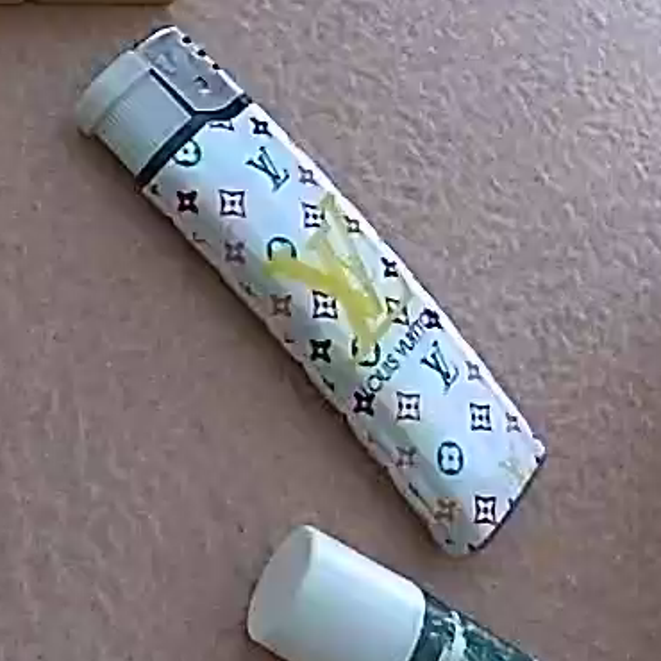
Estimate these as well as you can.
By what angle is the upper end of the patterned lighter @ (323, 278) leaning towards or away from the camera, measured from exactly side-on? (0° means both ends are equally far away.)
towards the camera by 2 degrees
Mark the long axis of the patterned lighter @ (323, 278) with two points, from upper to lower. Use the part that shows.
(114, 57) and (504, 519)
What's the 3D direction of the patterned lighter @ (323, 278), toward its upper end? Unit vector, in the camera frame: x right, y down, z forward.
[-0.67, -0.74, -0.07]
